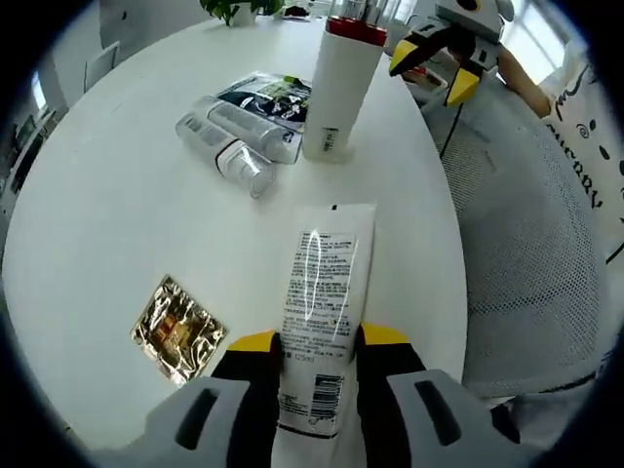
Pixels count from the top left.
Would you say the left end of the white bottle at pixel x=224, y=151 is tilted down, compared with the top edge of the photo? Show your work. Ends: left x=179, y=120; right x=271, y=184
Result: No
